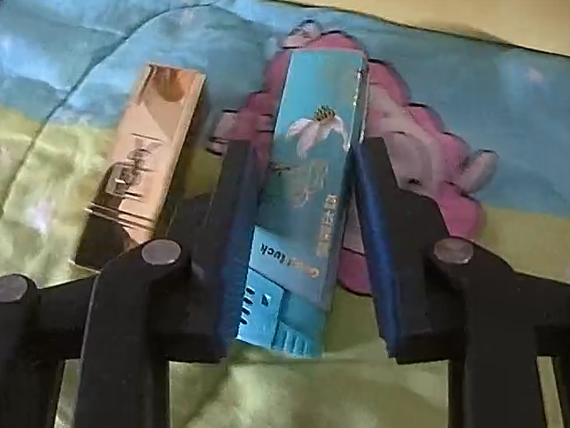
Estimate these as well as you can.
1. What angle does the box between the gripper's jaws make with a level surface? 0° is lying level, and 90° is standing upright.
4°
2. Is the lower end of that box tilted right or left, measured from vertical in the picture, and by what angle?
left by 10°
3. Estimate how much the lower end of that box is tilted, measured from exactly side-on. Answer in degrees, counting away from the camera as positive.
-15
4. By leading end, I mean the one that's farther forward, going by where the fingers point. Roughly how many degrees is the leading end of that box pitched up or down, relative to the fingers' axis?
up by 41°
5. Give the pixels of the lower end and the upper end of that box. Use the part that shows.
276,352 and 329,48
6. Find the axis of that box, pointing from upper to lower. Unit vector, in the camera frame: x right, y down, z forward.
(-0.18, 0.96, -0.21)
